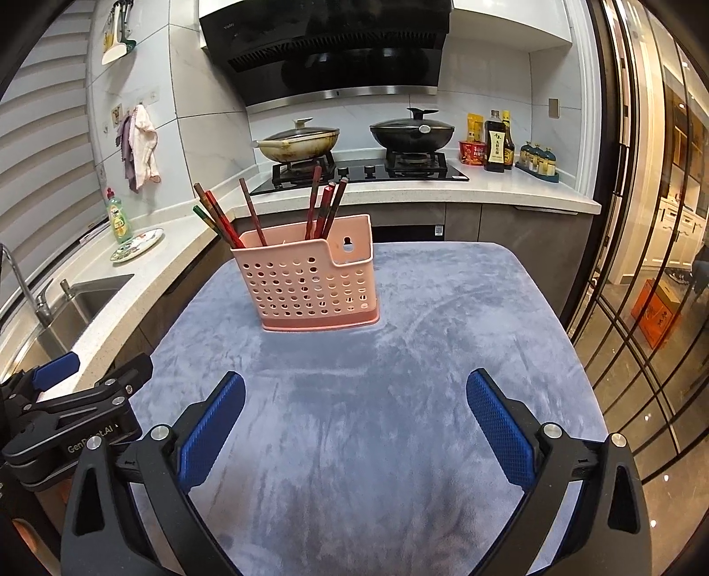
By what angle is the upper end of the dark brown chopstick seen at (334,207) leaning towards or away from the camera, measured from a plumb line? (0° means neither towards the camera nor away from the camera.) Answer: 13 deg towards
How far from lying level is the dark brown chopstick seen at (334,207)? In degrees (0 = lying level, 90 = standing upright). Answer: 63 deg
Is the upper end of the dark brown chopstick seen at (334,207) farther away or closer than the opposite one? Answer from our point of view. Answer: Closer
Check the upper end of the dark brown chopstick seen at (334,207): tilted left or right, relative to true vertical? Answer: Right
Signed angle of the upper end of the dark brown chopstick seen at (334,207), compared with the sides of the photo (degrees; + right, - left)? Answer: 20
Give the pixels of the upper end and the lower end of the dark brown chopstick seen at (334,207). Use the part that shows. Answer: (345,177) and (323,238)
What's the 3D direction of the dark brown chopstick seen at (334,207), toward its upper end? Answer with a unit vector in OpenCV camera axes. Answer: (0.33, -0.67, -0.67)
